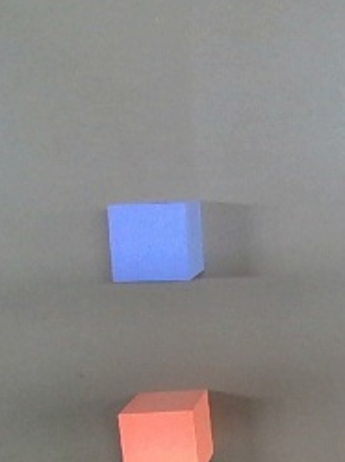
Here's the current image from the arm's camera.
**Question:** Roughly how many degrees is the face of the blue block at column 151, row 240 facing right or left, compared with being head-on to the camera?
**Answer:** 15 degrees left.

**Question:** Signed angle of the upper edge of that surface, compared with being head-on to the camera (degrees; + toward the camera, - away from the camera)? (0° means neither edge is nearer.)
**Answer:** 5

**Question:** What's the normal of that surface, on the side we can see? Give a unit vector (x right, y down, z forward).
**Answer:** [-0.23, 0.07, -0.97]

